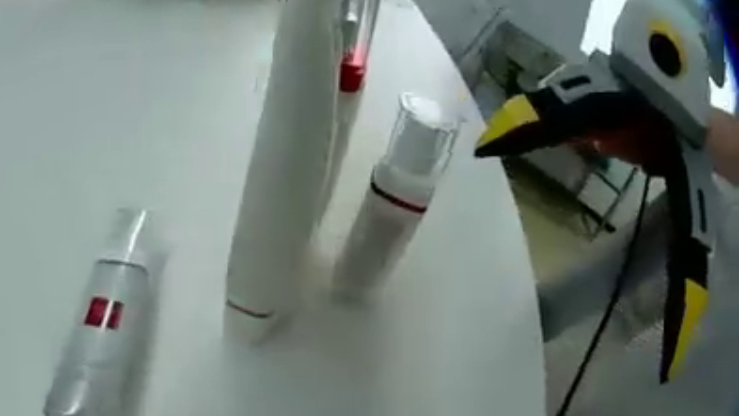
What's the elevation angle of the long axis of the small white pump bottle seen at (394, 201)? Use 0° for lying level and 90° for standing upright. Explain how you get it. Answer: Ends: upper (435, 101); lower (343, 298)
Axis, lower to upper (right, down, forward): x=0.37, y=-0.77, z=-0.52
Up: x=0.35, y=-0.73, z=-0.58
Result: 85 degrees
